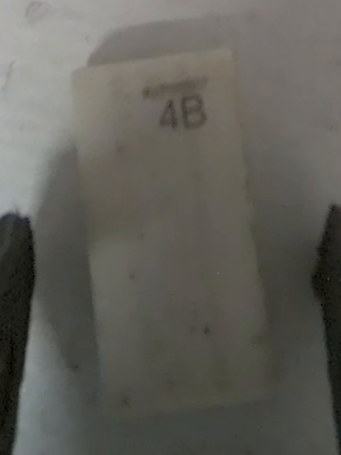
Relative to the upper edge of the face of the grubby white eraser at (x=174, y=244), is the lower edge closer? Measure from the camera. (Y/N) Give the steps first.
Normal (right, down, forward): x=-0.06, y=0.32, z=-0.95
Result: N
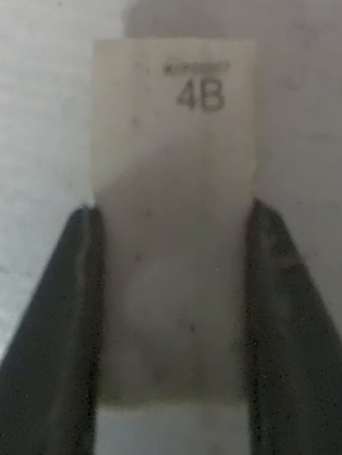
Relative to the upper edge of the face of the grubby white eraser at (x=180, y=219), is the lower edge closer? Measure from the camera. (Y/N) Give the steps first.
Normal (right, down, forward): x=-0.04, y=0.22, z=-0.97
Result: N
